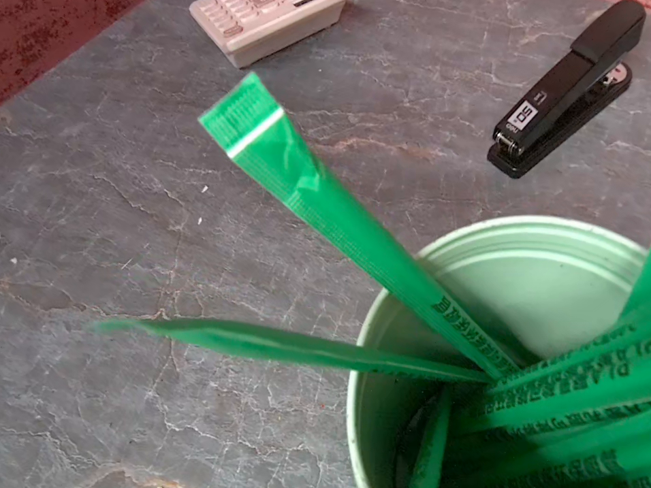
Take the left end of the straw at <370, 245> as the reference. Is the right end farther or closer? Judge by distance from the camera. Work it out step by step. Ends: right <511, 376>; left <214, 100>
Axis, left to right (right, down, forward): (0.67, 0.53, 0.51)
Result: Farther
